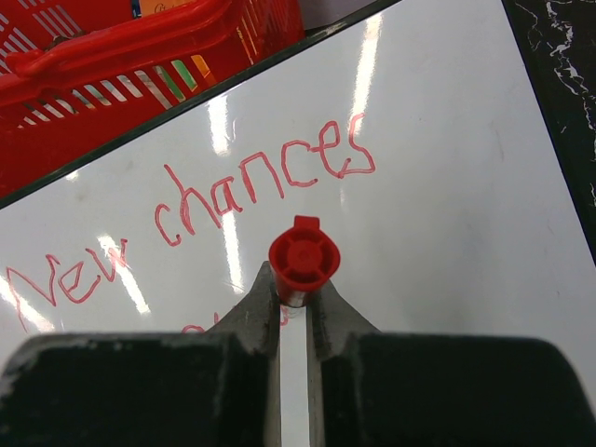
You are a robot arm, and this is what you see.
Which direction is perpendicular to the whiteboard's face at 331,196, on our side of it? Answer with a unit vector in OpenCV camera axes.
(-0.06, 0.13, -0.99)
